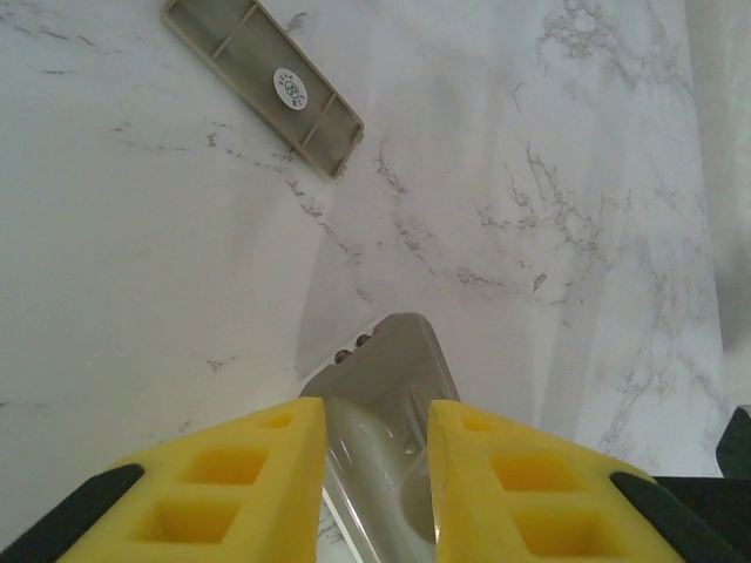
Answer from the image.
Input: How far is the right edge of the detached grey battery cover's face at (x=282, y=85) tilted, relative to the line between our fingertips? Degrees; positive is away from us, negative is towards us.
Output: 45
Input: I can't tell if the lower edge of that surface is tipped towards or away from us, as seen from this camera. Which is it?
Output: Towards.
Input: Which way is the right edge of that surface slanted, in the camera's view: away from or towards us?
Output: Away.
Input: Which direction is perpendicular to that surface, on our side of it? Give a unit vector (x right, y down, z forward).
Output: [0.70, -0.07, -0.71]
